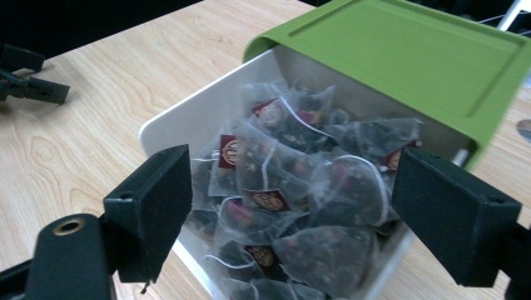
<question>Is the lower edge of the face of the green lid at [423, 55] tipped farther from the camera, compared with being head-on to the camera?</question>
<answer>No.</answer>
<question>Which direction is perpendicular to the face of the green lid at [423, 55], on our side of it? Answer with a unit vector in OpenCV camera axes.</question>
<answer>x=0.01, y=-0.67, z=-0.74</answer>
